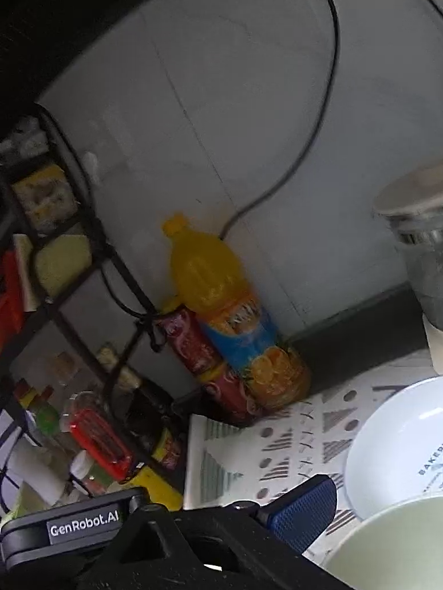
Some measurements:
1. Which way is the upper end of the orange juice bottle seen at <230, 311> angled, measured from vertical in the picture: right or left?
left
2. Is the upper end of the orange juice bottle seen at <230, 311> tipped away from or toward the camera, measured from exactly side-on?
toward
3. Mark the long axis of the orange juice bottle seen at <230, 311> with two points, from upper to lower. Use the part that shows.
<171, 217> and <296, 401>
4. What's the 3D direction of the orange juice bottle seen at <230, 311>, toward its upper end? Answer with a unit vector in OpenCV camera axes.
x=-0.57, y=-0.80, z=-0.16
